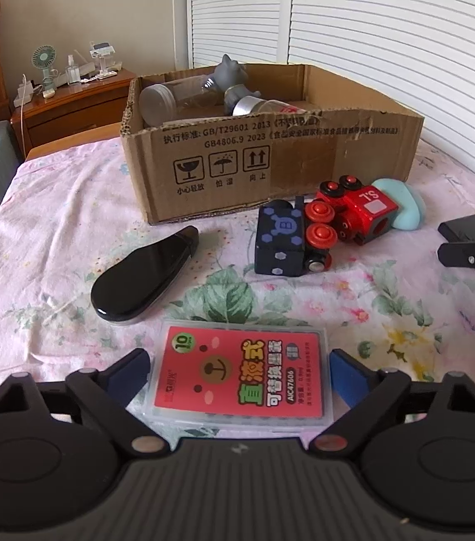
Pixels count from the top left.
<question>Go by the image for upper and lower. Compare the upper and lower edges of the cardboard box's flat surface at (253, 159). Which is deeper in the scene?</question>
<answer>The lower edge</answer>
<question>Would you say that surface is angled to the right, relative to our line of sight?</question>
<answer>Yes</answer>
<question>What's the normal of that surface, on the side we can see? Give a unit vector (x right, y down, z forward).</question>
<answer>(0.29, 0.70, -0.65)</answer>
